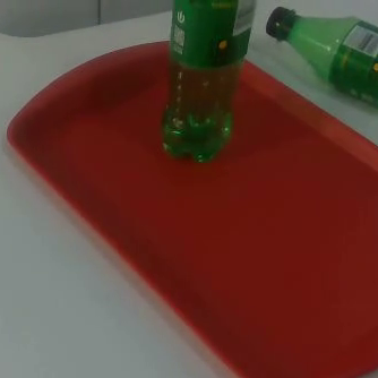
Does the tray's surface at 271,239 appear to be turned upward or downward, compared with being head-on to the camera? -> up
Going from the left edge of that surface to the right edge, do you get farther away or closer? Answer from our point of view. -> farther away
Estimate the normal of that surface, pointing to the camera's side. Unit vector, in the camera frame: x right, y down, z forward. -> x=0.11, y=-0.75, z=-0.65
